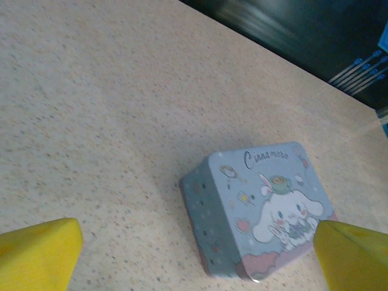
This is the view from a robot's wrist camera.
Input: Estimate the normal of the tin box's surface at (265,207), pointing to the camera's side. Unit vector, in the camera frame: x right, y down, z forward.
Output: [0.47, -0.43, -0.77]
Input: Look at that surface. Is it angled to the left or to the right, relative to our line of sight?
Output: Right.
